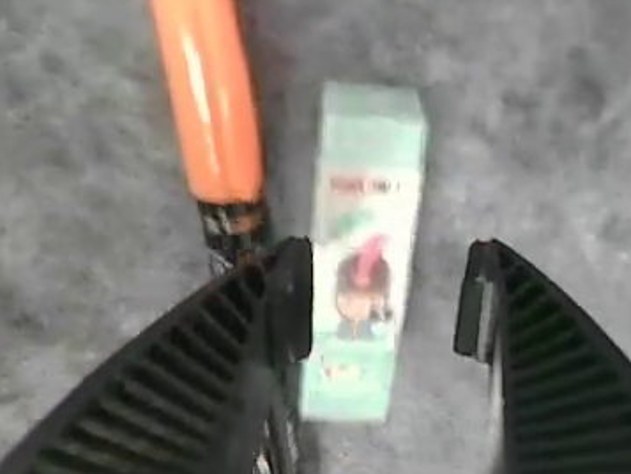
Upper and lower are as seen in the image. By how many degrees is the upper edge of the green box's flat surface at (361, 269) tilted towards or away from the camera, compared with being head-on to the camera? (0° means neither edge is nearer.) 33 degrees towards the camera
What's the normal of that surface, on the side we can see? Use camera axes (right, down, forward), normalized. x=-0.08, y=0.51, z=-0.86
